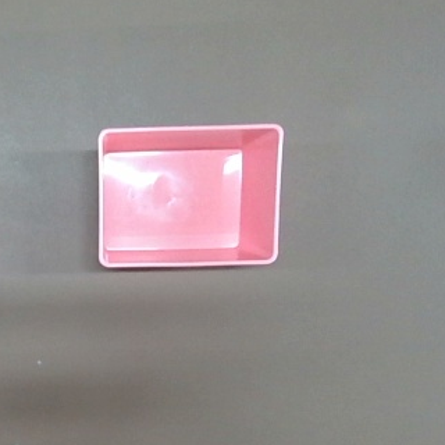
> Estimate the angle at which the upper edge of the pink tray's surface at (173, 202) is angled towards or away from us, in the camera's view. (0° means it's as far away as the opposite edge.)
Away from us by 2 deg.
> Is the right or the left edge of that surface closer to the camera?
The left edge.
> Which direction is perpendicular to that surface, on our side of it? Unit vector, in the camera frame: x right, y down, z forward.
[0.30, 0.00, -0.95]
